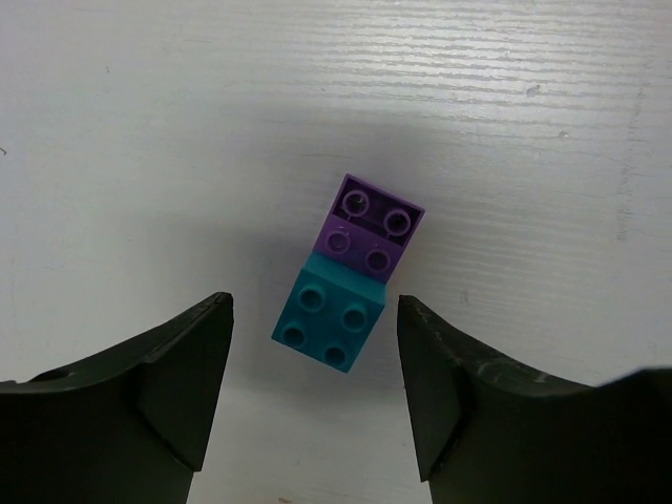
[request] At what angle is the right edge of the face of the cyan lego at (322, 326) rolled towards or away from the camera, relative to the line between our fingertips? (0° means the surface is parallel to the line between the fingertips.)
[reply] 7 deg towards
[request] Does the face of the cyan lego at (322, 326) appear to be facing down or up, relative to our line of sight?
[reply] down
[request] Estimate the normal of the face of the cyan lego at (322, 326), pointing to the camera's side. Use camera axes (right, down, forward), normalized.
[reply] x=-0.11, y=0.30, z=-0.95
